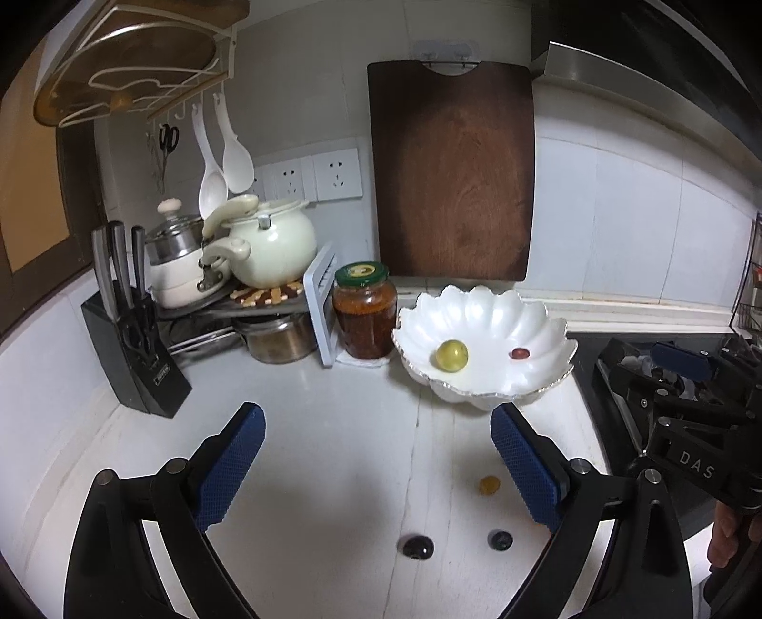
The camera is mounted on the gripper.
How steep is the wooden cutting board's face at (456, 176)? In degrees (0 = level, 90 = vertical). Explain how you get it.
Normal (right, down, forward): [-0.18, 0.49, -0.85]
Up: [-0.09, -0.86, -0.50]
Result: 89°.
